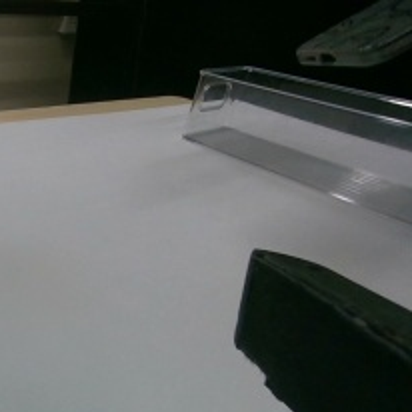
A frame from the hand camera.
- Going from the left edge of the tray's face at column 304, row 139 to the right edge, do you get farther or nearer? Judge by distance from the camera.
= Nearer.
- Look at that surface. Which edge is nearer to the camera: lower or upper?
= The upper edge.
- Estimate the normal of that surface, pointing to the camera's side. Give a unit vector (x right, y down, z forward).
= (-0.53, 0.25, -0.81)
